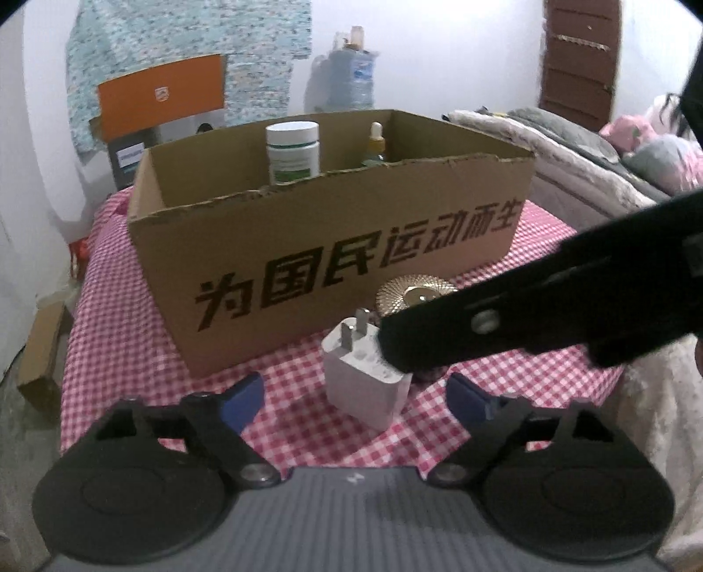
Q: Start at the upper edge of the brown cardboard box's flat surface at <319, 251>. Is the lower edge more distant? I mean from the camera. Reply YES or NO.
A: YES
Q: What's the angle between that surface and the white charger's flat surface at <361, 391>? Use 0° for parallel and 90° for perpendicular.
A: 64°.
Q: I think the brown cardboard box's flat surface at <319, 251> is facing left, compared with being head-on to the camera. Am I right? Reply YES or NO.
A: NO
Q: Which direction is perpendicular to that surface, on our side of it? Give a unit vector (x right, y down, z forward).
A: (0.50, 0.56, -0.66)
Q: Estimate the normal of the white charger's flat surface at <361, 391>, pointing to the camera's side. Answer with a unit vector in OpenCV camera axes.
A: (-0.57, 0.51, -0.65)
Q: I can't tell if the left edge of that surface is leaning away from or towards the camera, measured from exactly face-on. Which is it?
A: Away.
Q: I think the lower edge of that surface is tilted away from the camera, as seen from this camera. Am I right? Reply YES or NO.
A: YES
